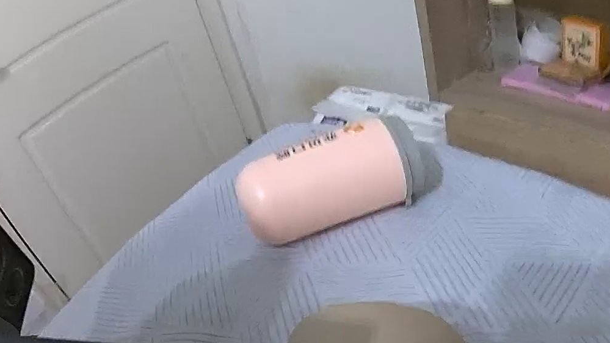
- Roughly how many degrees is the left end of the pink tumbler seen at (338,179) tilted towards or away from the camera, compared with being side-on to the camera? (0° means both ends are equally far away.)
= towards the camera by 4°
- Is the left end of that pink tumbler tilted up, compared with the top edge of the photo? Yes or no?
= no
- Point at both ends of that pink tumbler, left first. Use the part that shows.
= (244,219) and (435,146)
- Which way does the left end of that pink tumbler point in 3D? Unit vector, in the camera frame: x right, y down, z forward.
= x=-0.93, y=0.38, z=-0.01
